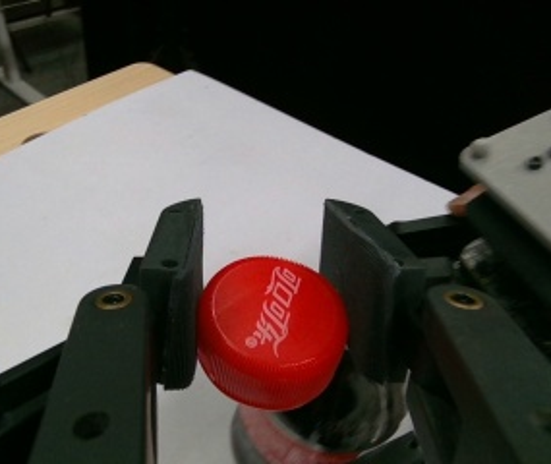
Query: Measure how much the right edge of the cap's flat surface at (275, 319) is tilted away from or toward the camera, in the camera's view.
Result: 11 degrees away from the camera
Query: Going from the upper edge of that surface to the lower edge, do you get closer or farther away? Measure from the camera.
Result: closer
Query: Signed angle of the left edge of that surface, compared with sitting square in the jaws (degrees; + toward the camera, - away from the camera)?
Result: 5
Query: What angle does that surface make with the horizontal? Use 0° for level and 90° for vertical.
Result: 3 degrees
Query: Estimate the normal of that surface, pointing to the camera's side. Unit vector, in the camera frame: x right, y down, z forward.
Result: (0.17, -0.64, -0.75)
